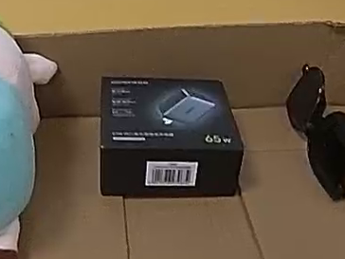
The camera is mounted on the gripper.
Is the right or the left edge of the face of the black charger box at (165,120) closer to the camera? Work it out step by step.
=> Normal (right, down, forward): [0.09, -0.82, -0.57]
Result: The left edge.
